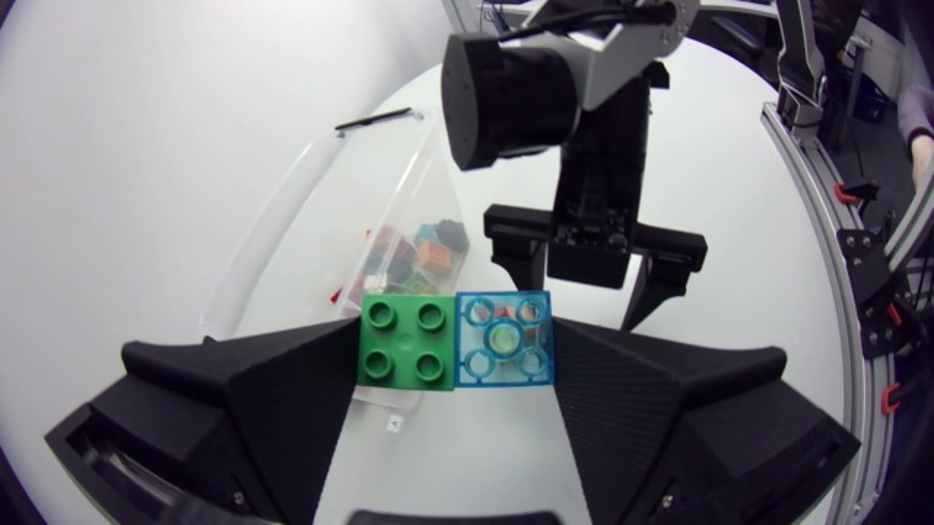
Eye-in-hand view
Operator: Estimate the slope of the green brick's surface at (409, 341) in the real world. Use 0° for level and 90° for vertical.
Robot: 28°
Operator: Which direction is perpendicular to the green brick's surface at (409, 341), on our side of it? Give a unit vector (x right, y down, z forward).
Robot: (-0.06, -0.18, -0.98)
